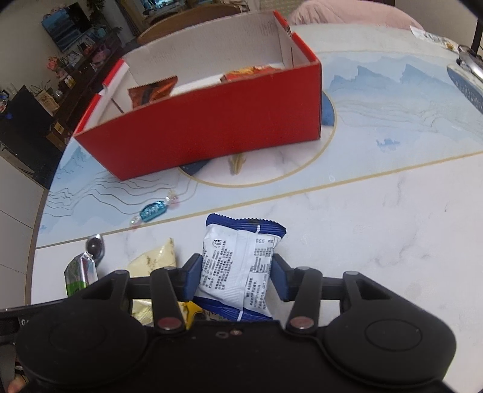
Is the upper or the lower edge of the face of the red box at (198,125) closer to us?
upper
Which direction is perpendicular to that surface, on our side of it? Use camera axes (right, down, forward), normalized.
(0.08, 0.90, -0.42)
